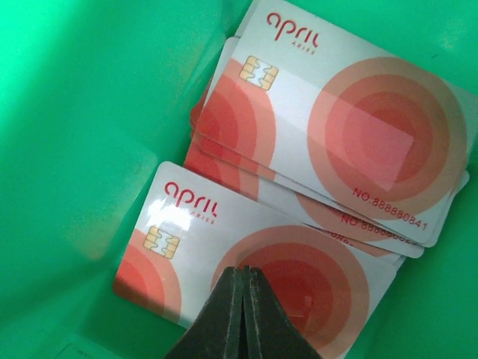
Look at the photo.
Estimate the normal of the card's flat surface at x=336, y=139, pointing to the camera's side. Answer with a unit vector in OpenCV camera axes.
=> x=-0.02, y=0.01, z=-1.00
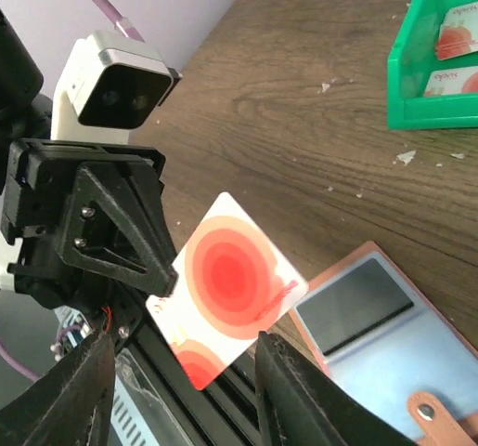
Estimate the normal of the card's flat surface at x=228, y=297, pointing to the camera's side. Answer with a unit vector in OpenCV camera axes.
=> x=-0.59, y=0.07, z=-0.80
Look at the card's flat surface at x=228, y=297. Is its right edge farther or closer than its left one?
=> closer
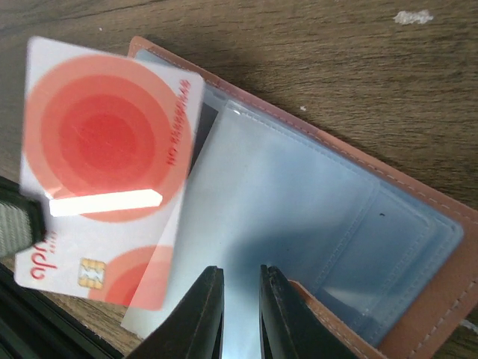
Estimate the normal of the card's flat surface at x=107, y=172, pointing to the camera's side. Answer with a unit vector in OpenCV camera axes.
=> x=-0.01, y=0.19, z=-0.98
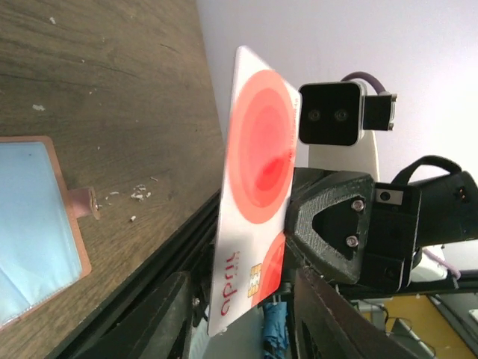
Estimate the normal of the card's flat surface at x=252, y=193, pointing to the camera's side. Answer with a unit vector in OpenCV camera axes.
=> x=0.84, y=0.11, z=-0.53
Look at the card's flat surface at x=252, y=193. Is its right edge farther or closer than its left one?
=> farther
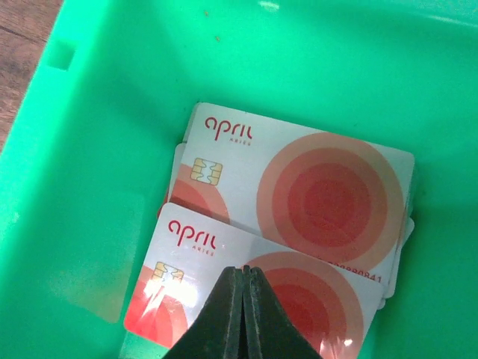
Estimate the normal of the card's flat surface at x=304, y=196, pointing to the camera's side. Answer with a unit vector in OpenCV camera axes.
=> x=-0.07, y=-0.15, z=-0.99
